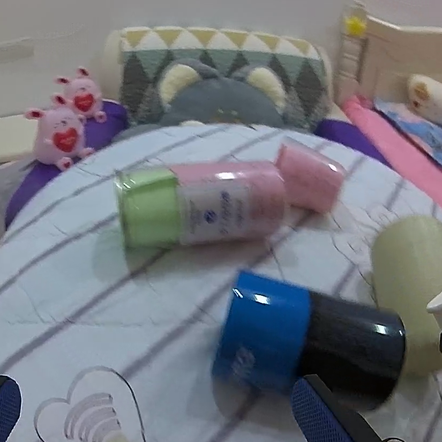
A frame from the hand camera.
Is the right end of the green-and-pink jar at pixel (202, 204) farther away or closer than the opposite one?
Farther away.
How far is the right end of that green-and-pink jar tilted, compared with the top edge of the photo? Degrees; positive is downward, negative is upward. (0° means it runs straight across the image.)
-5
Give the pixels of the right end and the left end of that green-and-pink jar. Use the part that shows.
(286, 198) and (118, 213)
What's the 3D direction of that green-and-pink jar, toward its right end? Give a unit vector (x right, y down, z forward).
[0.96, -0.10, 0.27]
